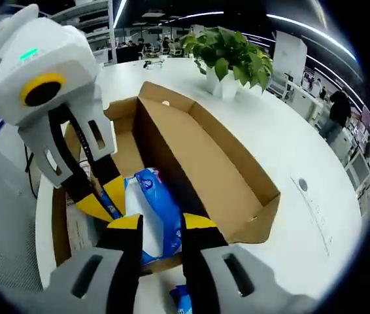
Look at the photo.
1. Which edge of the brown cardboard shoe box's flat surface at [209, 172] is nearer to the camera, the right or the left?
left
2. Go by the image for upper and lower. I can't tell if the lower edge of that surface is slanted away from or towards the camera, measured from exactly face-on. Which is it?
towards
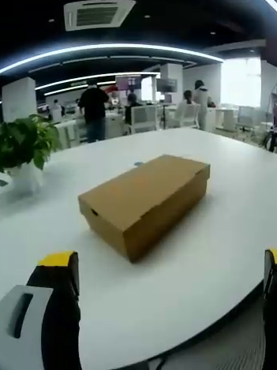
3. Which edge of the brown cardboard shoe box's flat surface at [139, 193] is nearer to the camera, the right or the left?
right
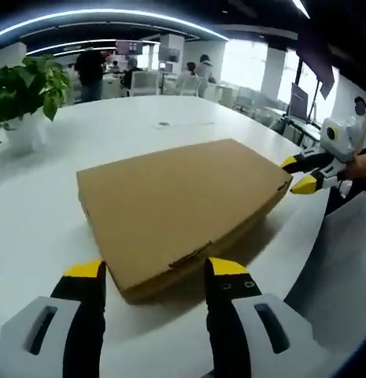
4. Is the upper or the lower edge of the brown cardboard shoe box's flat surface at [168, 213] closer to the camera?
lower
